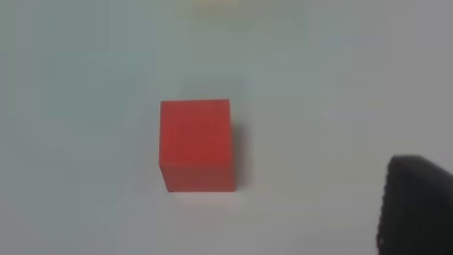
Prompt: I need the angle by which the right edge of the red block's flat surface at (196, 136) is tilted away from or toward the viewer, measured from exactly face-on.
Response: 6° toward.

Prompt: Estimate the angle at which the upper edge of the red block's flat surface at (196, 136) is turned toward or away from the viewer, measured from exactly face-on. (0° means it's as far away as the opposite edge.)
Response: 25° away.

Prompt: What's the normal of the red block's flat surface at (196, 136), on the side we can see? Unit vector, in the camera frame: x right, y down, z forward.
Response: [-0.06, -0.43, -0.90]

